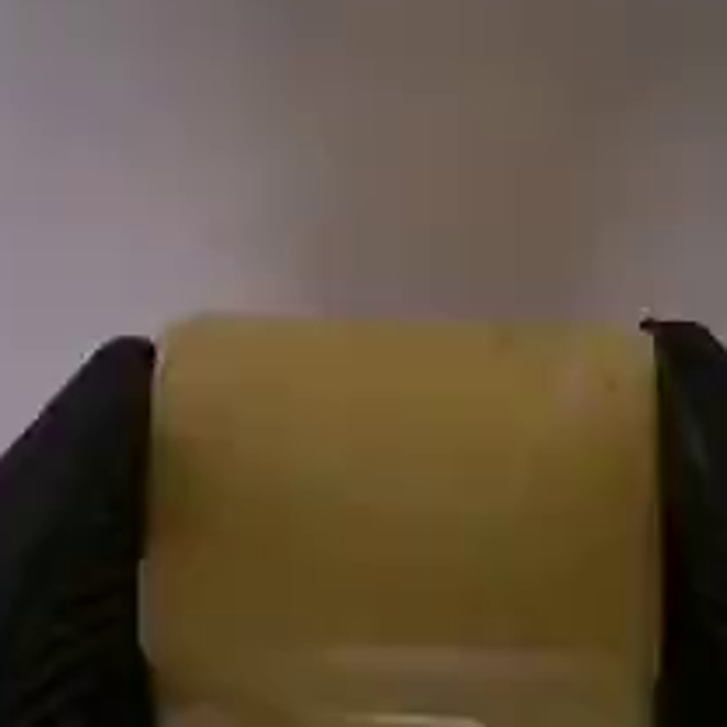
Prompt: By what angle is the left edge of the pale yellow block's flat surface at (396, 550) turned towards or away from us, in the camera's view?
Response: 5° away

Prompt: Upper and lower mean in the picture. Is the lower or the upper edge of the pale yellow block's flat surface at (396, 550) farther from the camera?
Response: lower

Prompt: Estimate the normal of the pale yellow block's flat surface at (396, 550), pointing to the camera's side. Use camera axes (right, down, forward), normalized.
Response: x=-0.11, y=0.09, z=-0.99

